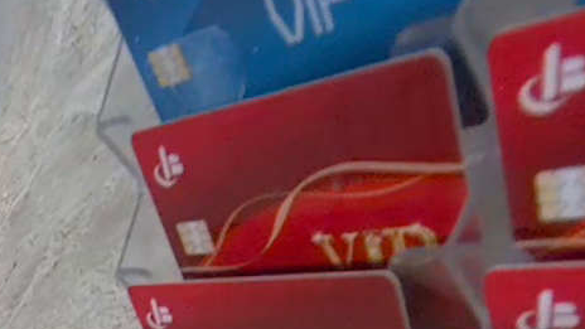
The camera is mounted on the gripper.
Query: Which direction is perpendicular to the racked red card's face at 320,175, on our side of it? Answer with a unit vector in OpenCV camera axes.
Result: x=-0.59, y=0.51, z=-0.62
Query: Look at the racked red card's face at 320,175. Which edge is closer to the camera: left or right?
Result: Right.
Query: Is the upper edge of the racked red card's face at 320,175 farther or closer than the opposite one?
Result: Closer.
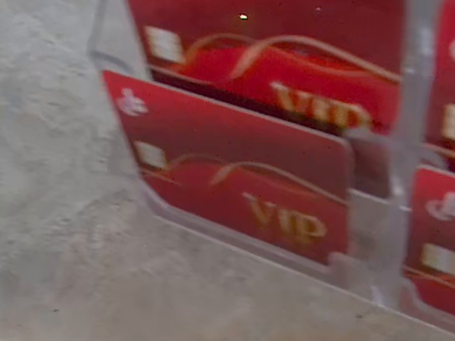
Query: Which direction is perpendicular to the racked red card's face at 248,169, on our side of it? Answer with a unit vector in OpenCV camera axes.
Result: x=-0.54, y=0.60, z=-0.59
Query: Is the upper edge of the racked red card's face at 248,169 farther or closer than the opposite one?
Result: Closer.
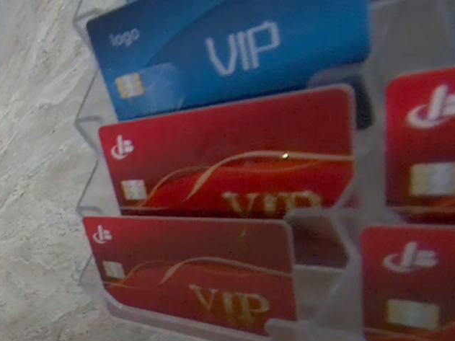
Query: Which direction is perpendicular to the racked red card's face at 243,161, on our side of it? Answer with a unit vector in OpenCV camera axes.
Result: x=-0.57, y=0.50, z=-0.65
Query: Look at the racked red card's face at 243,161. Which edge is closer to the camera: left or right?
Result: Right.
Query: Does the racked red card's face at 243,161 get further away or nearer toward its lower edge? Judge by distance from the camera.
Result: Further away.
